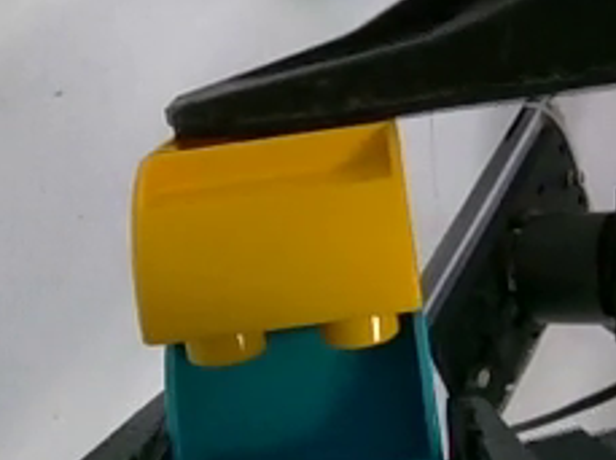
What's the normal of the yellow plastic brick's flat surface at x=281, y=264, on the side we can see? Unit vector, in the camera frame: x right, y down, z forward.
[0.00, 0.13, -0.99]
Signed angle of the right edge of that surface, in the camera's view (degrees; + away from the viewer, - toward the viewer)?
-1
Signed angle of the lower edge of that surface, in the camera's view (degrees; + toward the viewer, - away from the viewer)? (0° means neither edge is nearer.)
-9
